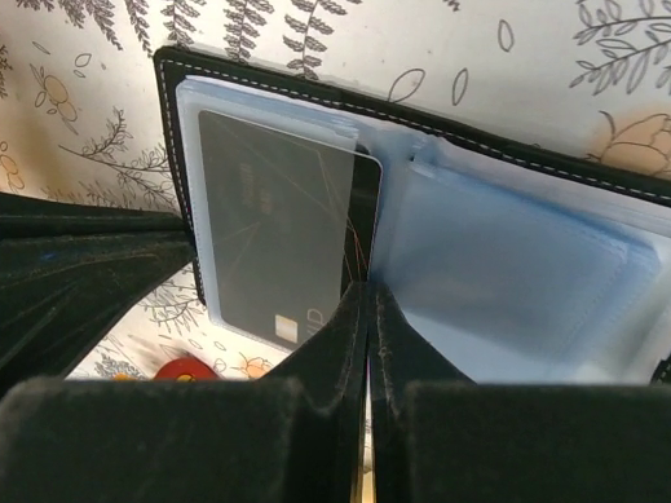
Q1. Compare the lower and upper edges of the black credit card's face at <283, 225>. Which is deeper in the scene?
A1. Lower.

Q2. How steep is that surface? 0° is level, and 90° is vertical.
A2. 2 degrees.

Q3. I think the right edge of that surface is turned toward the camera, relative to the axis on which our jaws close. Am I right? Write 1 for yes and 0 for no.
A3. 1

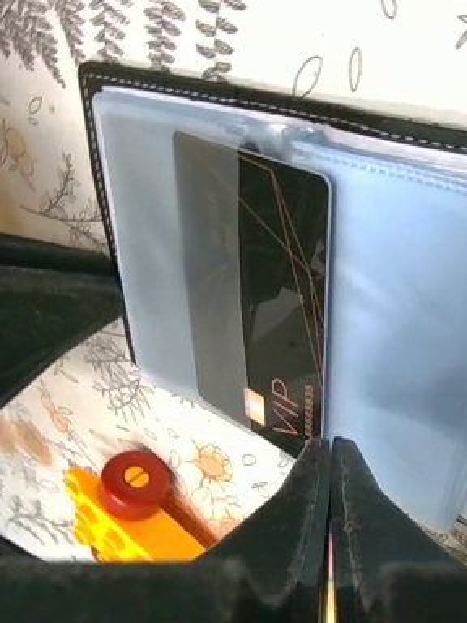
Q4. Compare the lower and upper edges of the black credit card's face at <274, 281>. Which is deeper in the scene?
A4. Lower.

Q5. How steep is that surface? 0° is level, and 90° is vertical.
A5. 5 degrees.

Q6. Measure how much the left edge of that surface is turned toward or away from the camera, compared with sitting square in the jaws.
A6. 38 degrees away.

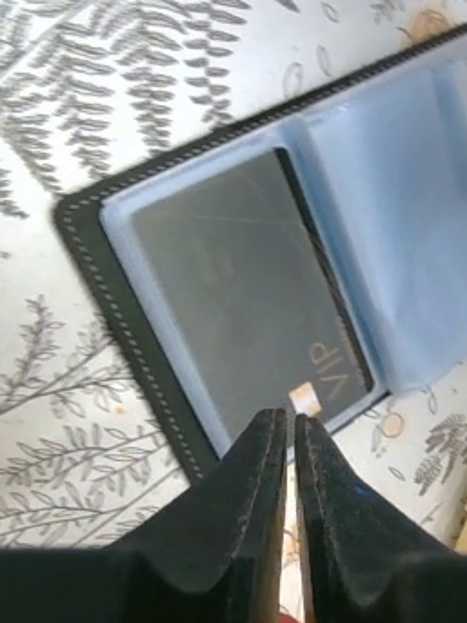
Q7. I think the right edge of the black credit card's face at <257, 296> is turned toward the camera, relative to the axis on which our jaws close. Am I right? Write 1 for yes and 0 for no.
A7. 0

